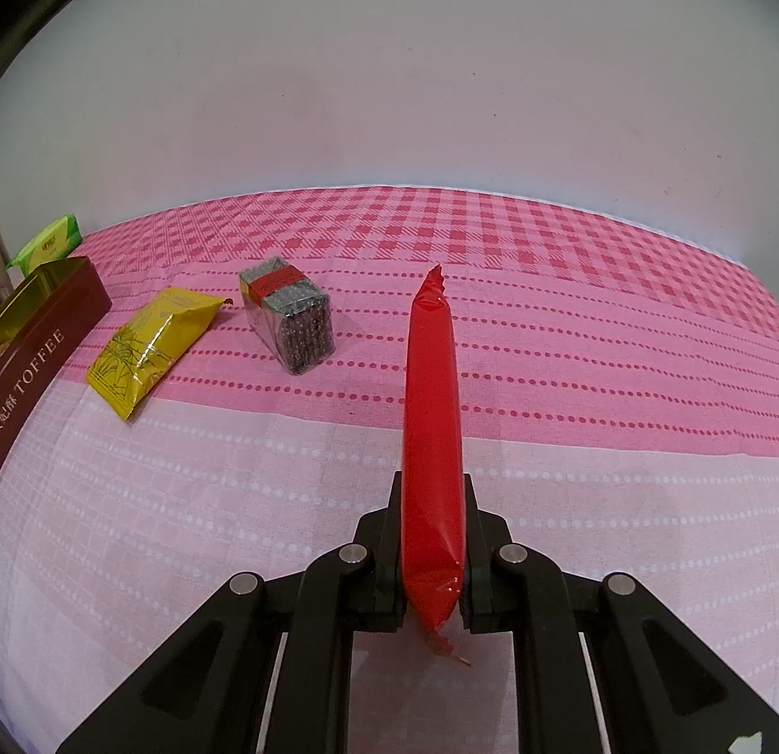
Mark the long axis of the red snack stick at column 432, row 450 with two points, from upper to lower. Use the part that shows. column 428, row 266 and column 435, row 634
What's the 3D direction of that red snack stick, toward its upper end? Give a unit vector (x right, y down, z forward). (0.04, -0.85, 0.52)
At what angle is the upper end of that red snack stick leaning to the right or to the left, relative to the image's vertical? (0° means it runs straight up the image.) 1 deg to the left
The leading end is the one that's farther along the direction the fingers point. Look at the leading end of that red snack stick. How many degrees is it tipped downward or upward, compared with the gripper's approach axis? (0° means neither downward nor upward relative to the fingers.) 46 deg upward
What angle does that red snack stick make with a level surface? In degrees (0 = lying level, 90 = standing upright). 10 deg
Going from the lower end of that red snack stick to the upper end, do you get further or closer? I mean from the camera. further
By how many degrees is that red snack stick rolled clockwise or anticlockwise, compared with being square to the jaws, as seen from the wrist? 1 deg anticlockwise
